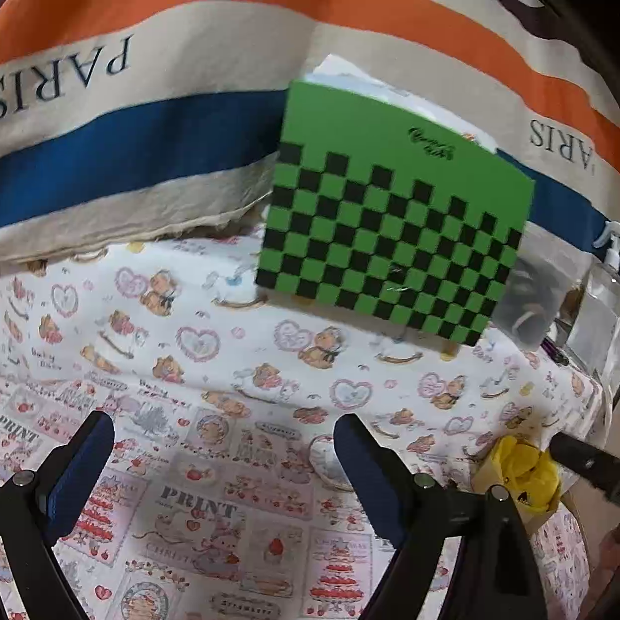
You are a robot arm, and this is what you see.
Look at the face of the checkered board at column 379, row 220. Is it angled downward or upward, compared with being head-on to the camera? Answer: Downward.
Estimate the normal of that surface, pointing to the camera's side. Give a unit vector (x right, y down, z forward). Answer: (0.00, 0.45, -0.89)
